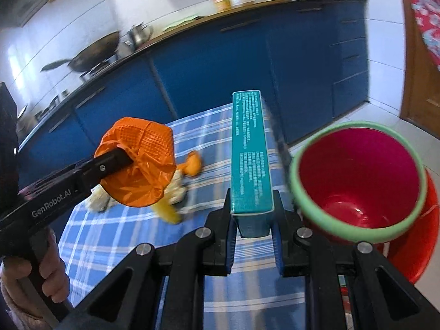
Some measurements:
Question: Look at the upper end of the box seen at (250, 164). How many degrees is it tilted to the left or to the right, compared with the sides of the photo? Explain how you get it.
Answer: Ends: upper (246, 90); lower (255, 237)
Result: 3° left

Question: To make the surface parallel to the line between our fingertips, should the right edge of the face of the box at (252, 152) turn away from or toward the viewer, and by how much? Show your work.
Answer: Normal (right, down, forward): x=-0.19, y=-0.53, z=-0.83
Line between the fingertips: x=0.99, y=0.01, z=-0.17
Result: Turn it 3° away from the viewer

